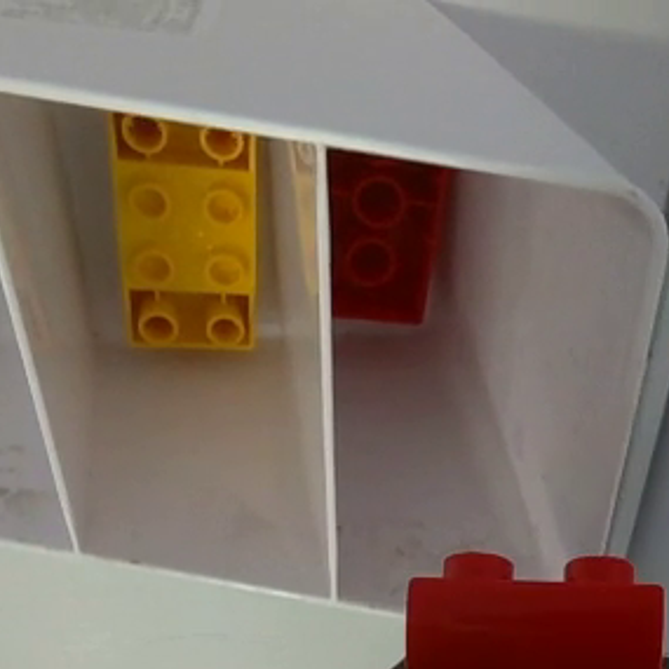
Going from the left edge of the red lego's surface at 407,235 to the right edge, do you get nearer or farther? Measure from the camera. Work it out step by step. Normal (right, down, forward): (0.09, 0.45, -0.89)
Result: Farther.
